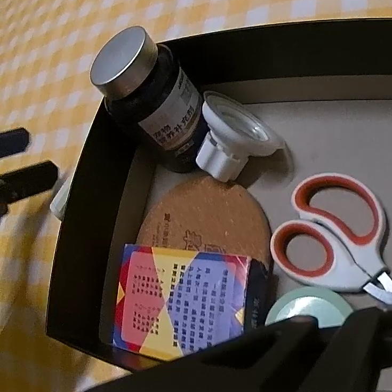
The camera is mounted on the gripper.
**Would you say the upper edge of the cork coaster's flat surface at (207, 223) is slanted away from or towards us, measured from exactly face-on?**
Away.

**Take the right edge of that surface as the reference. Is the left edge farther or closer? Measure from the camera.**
Farther.

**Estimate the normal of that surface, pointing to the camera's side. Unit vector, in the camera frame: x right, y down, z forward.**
x=-0.52, y=-0.36, z=-0.78

